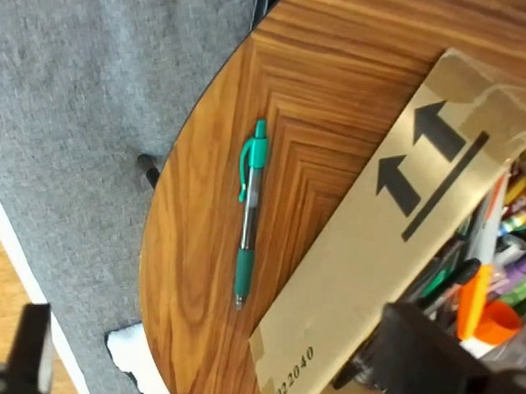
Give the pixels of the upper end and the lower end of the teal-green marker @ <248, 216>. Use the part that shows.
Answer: <257, 119> and <240, 309>
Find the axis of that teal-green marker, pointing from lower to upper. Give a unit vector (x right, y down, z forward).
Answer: (0.07, -0.89, -0.45)
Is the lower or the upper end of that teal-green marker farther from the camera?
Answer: Lower
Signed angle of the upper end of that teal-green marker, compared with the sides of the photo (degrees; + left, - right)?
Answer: -5
